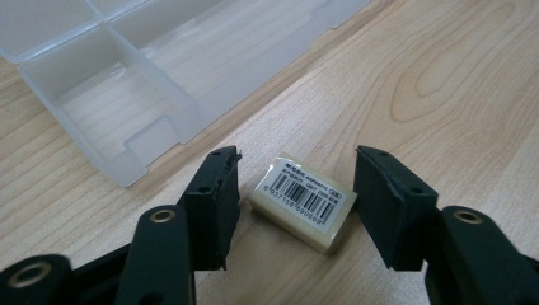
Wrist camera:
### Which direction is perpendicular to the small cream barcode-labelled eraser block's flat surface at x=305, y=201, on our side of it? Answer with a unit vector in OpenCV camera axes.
(-0.01, -0.45, -0.89)

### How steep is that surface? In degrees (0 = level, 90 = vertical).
2 degrees

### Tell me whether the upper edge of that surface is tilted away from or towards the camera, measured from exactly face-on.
Away

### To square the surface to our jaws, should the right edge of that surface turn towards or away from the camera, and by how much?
0 degrees

